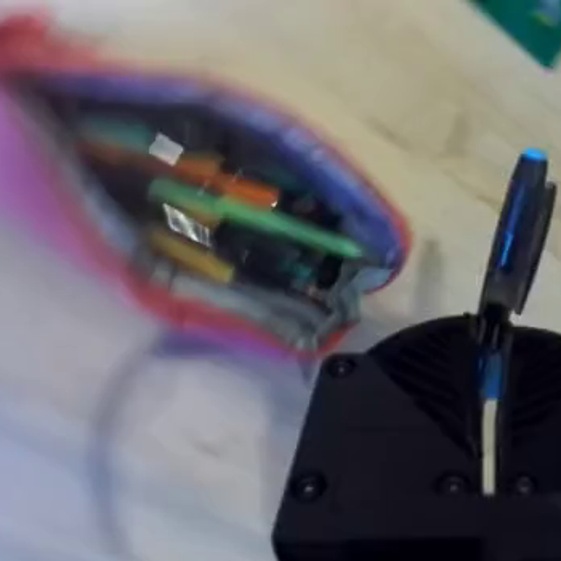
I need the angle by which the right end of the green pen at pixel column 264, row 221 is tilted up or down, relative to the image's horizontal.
17 deg down
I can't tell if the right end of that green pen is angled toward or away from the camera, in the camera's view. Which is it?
away
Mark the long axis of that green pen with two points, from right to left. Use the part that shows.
column 364, row 252 and column 150, row 185
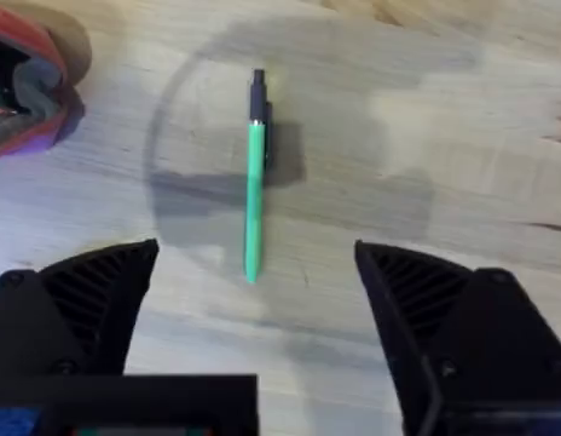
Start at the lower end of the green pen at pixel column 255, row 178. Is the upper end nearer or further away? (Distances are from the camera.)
nearer
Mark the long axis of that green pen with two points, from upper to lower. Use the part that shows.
column 261, row 69 and column 250, row 282
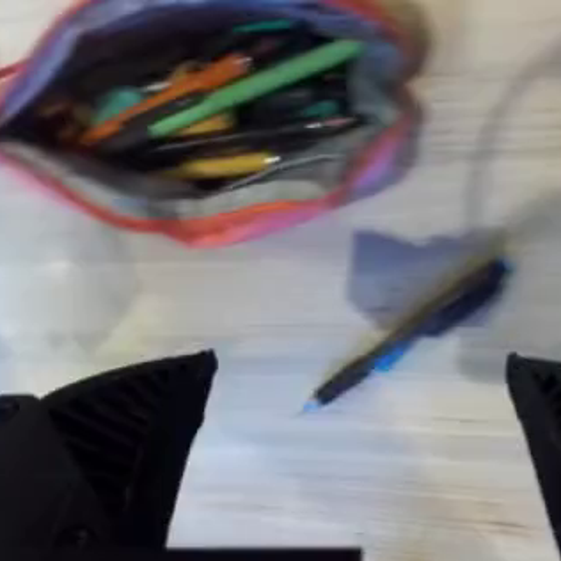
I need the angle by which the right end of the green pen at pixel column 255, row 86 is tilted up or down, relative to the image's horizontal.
23 deg up
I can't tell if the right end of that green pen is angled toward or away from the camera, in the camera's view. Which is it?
toward
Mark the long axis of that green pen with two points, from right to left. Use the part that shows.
column 361, row 41 and column 148, row 131
